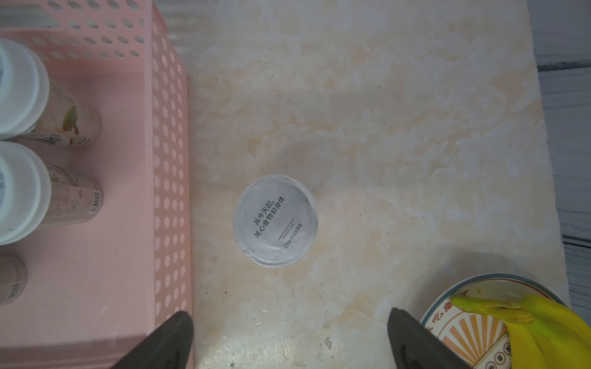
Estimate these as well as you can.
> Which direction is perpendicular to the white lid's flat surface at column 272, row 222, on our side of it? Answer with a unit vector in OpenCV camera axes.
(0.08, -0.16, -0.98)
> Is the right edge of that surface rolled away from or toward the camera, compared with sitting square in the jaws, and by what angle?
4° away.
